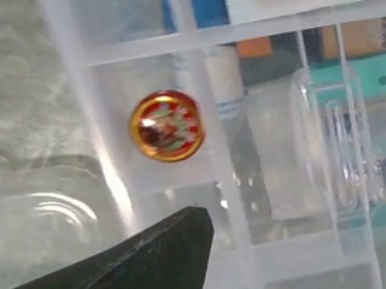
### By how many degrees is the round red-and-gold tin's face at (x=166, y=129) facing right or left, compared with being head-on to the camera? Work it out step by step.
Normal (right, down, forward): x=-0.06, y=0.28, z=-0.96
Result: 6° left

